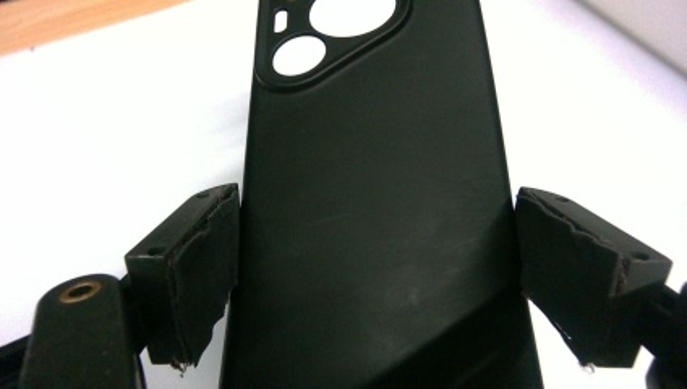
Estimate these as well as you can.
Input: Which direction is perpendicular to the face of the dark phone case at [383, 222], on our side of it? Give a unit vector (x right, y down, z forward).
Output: [0.00, -0.24, -0.97]
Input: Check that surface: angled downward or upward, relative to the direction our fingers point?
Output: Upward
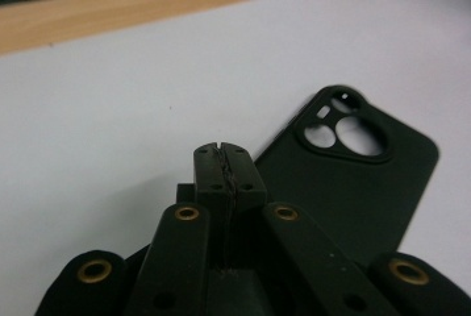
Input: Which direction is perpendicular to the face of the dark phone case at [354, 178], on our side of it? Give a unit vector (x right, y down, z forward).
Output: [0.21, -0.52, -0.83]
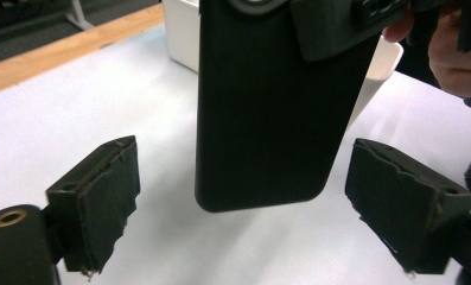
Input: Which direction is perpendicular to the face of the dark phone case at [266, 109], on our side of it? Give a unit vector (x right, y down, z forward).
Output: [0.25, 0.51, -0.82]
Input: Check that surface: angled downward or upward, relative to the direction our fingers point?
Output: Downward
